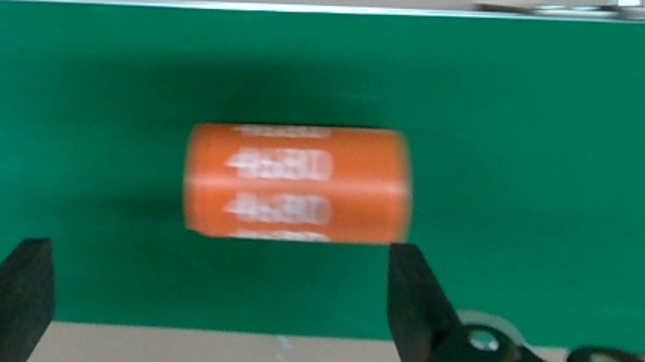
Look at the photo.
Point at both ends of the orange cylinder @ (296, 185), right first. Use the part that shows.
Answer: (411, 187) and (184, 183)
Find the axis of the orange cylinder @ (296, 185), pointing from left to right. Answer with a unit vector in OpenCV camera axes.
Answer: [1.00, 0.01, 0.06]
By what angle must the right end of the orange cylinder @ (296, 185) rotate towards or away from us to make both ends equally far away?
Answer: Turn it towards us by 1 deg.
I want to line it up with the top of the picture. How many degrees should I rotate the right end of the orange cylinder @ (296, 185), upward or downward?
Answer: Turn it up by 1 deg.
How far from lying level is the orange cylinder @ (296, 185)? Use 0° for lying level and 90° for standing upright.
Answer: 0 deg.
